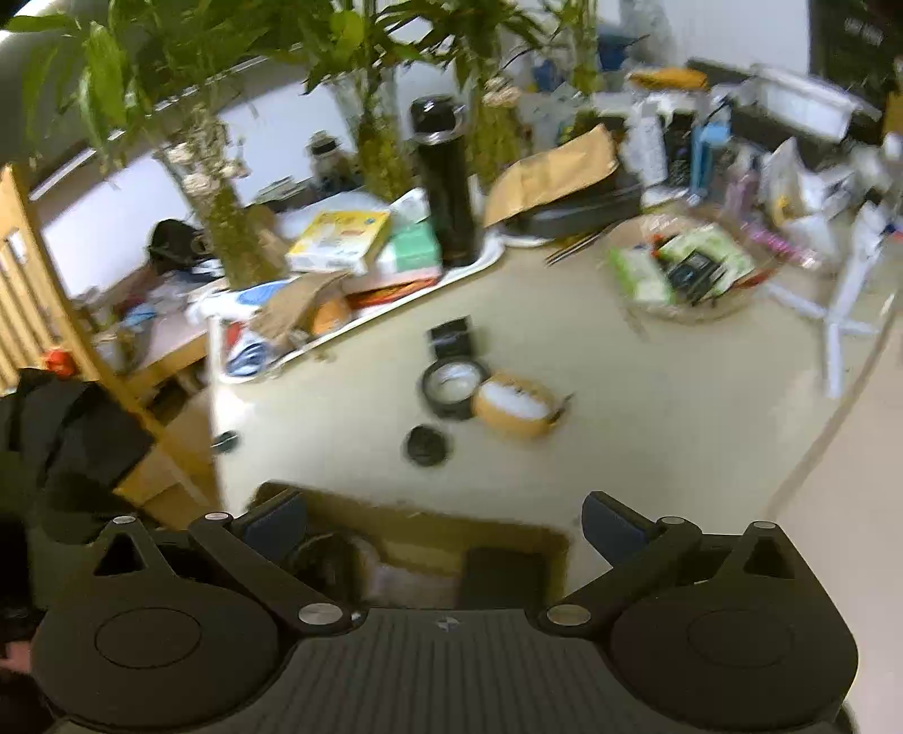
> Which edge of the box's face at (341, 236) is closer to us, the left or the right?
Right.
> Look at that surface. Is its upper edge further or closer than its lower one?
Further.
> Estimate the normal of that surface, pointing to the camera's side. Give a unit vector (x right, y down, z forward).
x=-0.07, y=-0.58, z=-0.81
